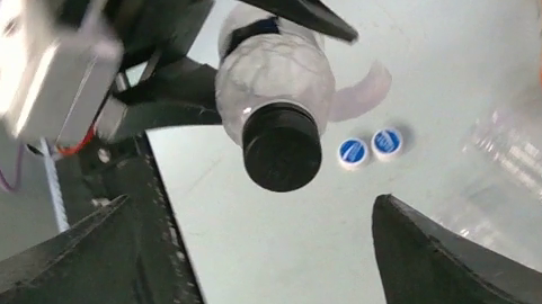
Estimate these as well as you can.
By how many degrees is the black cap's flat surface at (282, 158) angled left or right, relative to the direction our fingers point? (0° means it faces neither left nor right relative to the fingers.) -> Left by 1°
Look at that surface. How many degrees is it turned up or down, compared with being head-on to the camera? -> Down by 24°
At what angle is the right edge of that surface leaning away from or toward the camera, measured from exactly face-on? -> Away by 1°
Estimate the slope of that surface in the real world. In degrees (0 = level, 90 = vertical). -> 45°
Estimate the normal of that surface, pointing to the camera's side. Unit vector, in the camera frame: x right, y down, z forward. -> (0.00, 0.39, -0.92)
